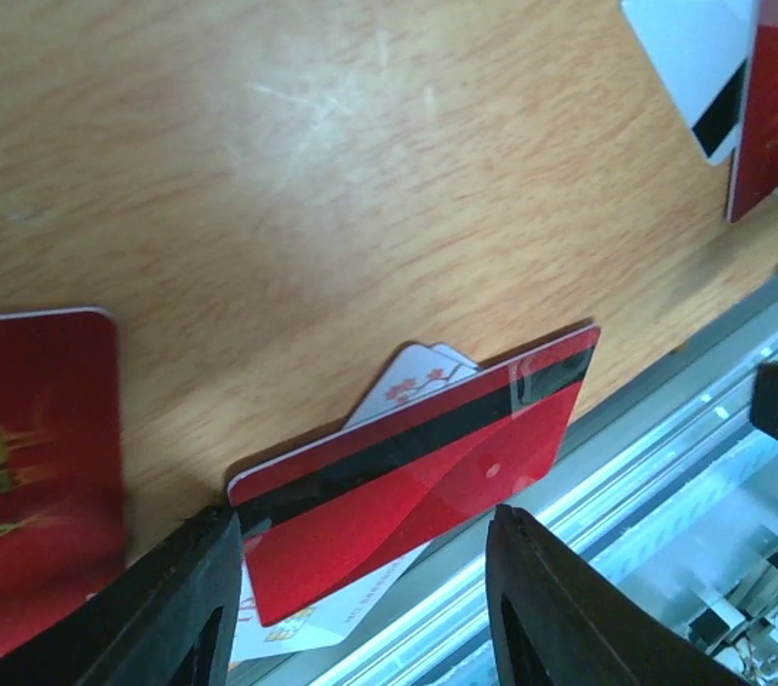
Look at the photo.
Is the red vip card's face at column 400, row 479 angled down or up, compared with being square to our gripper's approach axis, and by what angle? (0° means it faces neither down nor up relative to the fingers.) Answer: Down by 13 deg
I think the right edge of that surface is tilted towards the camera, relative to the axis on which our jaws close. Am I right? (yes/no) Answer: No
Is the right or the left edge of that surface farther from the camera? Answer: Right
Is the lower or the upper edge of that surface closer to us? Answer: Upper
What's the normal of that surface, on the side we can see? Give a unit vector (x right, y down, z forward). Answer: (0.53, 0.55, -0.64)
